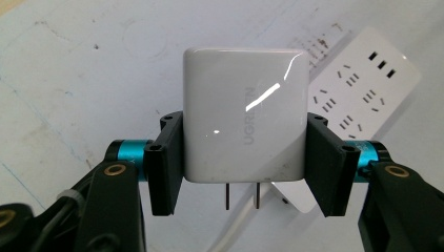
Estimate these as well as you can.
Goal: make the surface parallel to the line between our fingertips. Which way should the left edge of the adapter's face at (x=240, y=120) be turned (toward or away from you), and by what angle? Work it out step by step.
Normal (right, down, forward): (0.05, 0.12, -0.99)
Line between the fingertips: (1.00, 0.00, 0.00)
Result: turn it away from me by 3°
